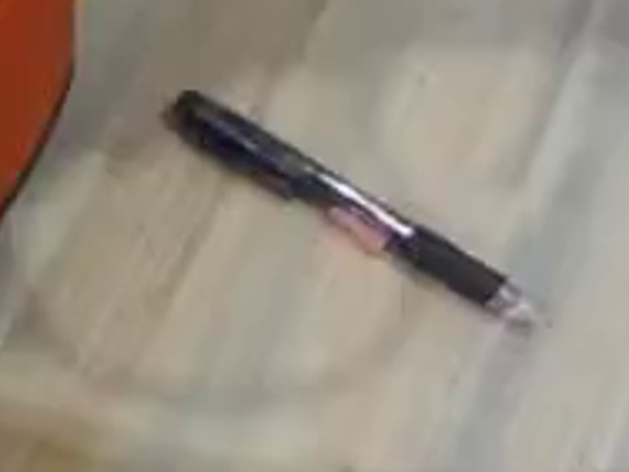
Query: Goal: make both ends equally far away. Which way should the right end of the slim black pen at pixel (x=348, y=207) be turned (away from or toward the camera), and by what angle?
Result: 0°
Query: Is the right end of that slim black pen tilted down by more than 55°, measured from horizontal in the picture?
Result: No
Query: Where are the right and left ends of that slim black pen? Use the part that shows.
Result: (x=540, y=319) and (x=173, y=105)
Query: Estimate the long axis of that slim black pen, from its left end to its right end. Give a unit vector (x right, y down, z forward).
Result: (0.83, 0.56, 0.00)
